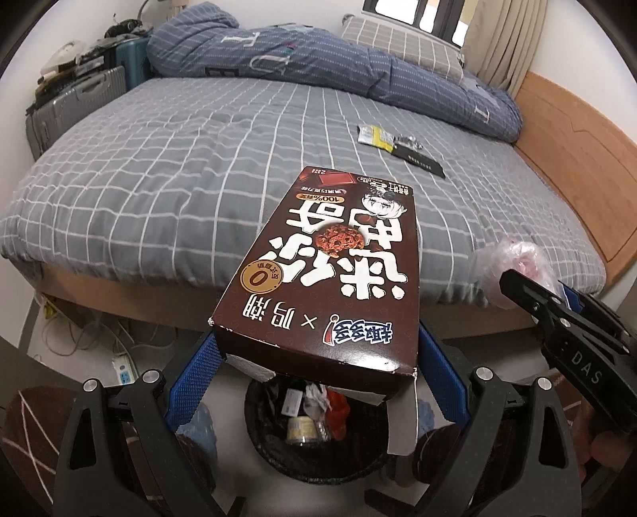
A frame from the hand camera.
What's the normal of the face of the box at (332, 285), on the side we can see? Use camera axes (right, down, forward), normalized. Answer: x=0.06, y=-0.67, z=-0.74
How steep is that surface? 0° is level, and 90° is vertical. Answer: 8°
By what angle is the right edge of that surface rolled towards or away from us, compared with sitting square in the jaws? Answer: 3° away
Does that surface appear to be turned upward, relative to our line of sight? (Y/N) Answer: Y
